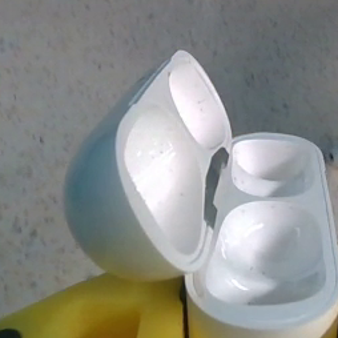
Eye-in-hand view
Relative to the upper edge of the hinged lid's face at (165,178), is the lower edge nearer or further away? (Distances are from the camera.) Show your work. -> Normal (right, down, forward): [0.84, -0.40, -0.38]
Result: nearer
